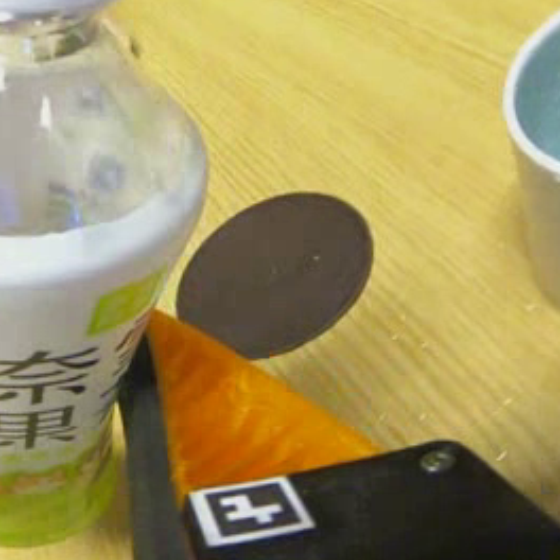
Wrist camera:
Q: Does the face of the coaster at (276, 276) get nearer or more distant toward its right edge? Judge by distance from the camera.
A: Nearer
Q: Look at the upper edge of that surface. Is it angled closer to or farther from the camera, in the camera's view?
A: Farther
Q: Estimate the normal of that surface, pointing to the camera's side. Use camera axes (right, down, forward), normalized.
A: (-0.36, -0.41, -0.84)
